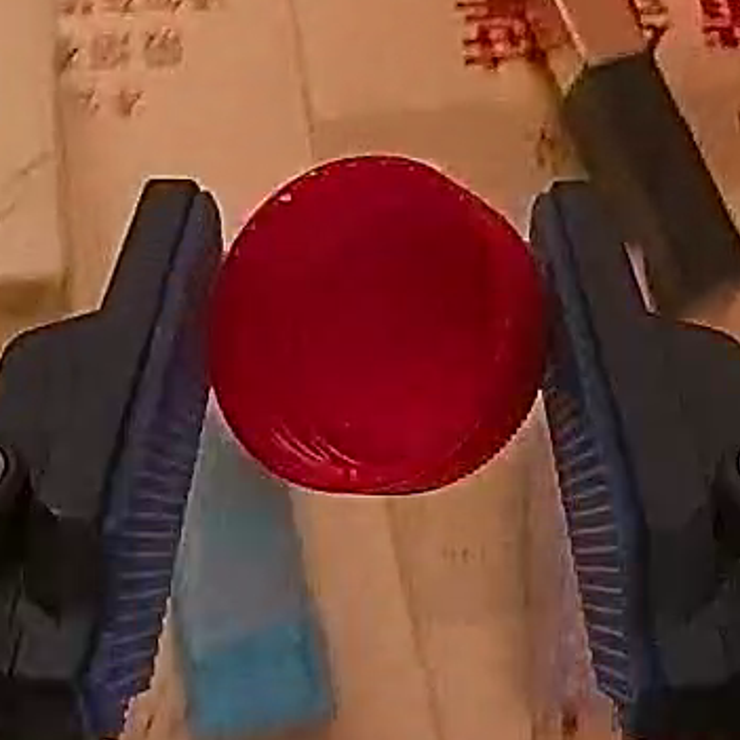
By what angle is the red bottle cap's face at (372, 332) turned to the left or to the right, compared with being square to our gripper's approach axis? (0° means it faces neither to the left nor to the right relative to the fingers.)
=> Left by 4°
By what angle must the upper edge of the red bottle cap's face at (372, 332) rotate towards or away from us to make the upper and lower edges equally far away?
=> 0°
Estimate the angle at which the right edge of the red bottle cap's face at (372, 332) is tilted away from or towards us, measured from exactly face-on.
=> Towards by 3°
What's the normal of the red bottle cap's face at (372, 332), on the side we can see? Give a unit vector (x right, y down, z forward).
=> x=-0.05, y=0.03, z=-1.00
